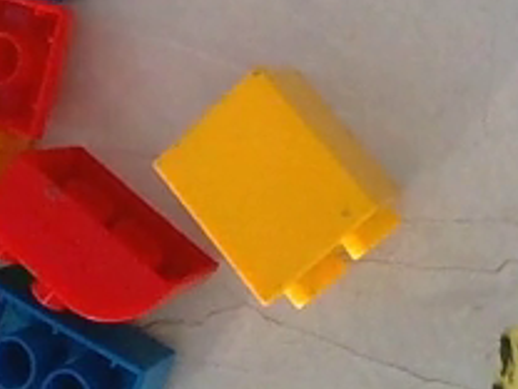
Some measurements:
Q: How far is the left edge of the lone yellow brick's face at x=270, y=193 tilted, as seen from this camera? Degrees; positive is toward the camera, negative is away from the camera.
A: -15
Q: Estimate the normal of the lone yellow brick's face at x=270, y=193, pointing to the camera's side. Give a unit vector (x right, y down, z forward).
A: (-0.28, 0.08, -0.96)
